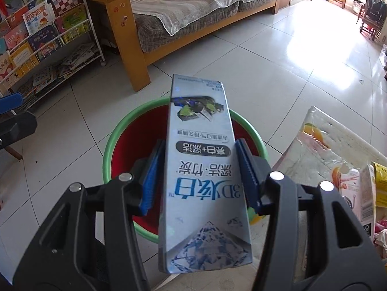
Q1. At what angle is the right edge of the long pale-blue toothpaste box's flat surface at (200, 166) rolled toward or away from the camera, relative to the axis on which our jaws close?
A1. 12° away from the camera

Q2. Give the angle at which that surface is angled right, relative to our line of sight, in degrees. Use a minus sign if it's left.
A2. 13

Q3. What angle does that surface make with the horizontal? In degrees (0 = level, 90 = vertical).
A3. 15°

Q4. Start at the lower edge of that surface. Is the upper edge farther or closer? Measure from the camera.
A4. farther

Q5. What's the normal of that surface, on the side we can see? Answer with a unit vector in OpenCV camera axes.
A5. [0.18, -0.52, -0.84]

